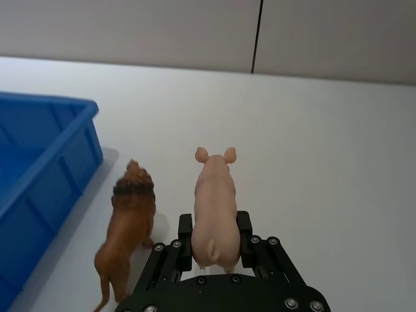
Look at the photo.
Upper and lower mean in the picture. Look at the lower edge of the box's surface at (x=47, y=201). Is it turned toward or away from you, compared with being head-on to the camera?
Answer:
away
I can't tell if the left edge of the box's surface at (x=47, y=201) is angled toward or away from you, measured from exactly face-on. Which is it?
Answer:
toward
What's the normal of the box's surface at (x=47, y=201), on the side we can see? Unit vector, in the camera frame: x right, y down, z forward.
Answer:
[0.99, 0.15, -0.02]
